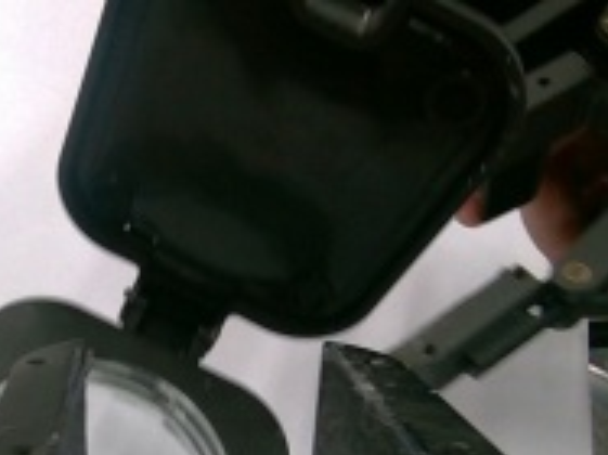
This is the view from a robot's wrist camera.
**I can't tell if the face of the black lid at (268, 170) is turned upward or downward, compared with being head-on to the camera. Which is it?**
Down

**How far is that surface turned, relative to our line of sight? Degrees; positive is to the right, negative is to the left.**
-12

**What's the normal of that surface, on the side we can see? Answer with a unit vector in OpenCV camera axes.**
[-0.14, 0.52, -0.84]

